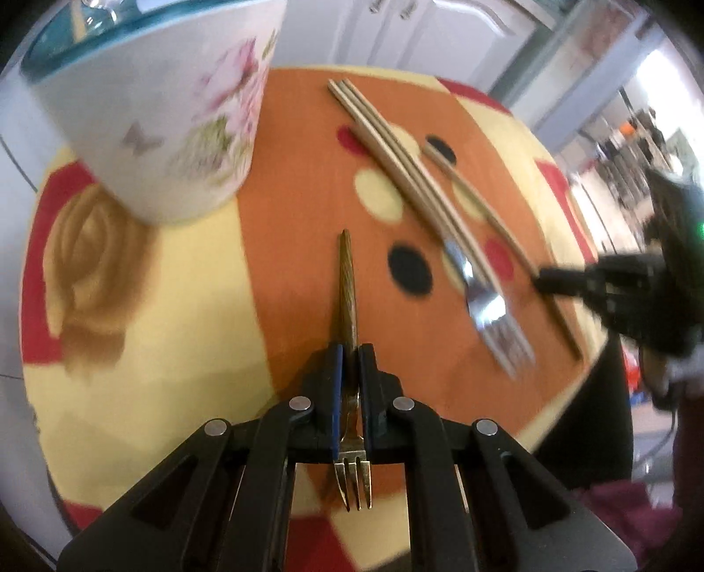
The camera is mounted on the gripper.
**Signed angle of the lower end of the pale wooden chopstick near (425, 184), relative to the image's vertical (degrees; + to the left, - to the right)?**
-37

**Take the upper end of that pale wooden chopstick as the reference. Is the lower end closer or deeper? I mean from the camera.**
closer

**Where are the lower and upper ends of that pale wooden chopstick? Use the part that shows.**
(497, 297) and (337, 83)

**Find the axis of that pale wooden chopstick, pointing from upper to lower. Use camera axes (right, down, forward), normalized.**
(0.49, 0.86, -0.16)

